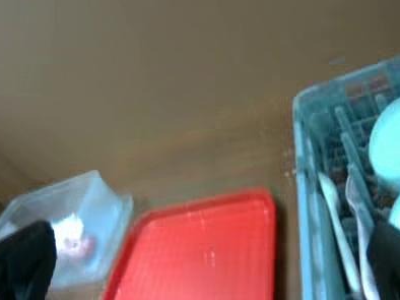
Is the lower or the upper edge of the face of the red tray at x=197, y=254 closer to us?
lower
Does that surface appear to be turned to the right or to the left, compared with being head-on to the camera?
left
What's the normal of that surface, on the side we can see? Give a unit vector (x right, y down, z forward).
[-0.53, -0.65, -0.54]
